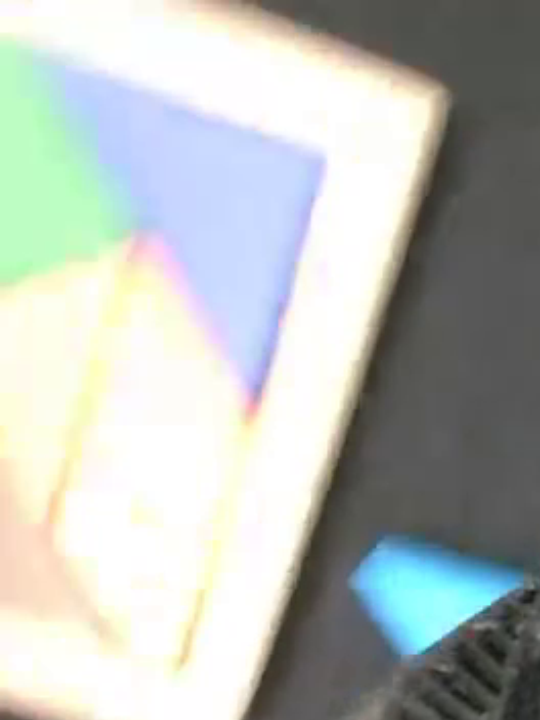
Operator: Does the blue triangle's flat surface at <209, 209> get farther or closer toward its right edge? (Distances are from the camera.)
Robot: Closer
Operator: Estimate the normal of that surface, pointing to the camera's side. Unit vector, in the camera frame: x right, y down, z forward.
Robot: (-0.33, 0.09, -0.94)
